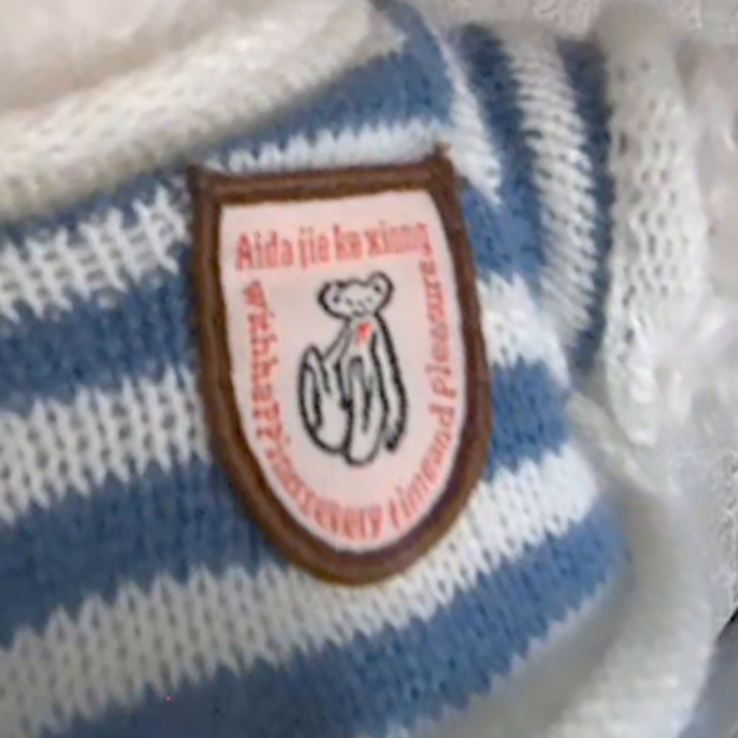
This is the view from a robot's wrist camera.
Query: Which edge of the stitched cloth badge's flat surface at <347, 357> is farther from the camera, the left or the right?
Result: right
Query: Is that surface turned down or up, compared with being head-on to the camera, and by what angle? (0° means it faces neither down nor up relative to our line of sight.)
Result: up by 6 deg
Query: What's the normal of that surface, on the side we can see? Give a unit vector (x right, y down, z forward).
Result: (0.49, -0.08, -0.87)
